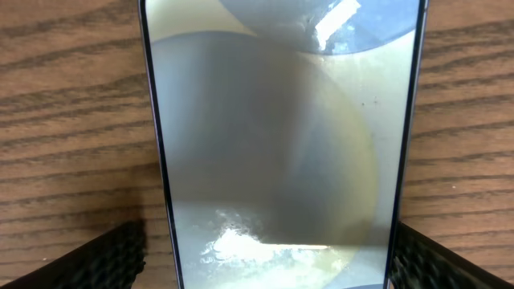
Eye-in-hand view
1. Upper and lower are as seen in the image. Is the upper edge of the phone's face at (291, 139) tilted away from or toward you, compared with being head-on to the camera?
toward me
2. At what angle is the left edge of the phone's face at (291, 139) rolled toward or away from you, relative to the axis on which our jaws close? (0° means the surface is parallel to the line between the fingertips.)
0°
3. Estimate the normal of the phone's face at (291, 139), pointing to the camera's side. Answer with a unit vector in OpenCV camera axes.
[0.00, 0.28, -0.96]
